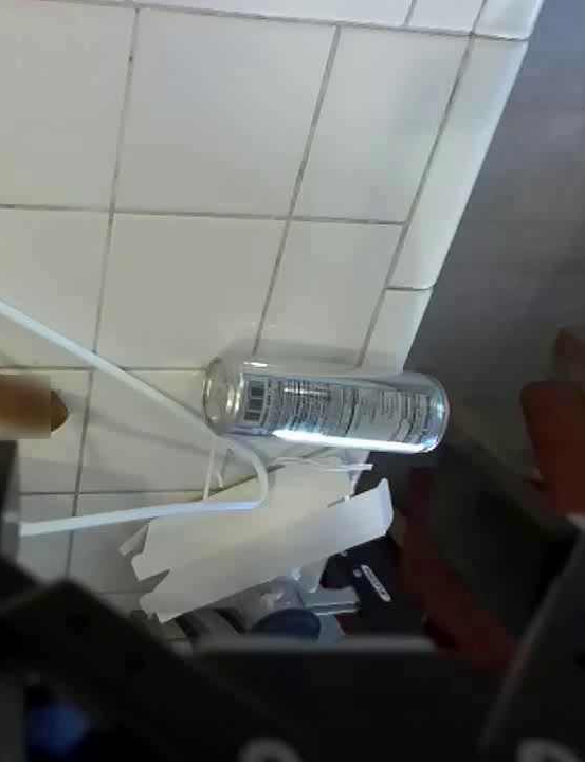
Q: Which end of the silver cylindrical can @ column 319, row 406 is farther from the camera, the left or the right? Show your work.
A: Ends: right column 447, row 422; left column 203, row 392
Axis, left to right (right, down, forward): x=0.89, y=0.12, z=0.43
Result: Right
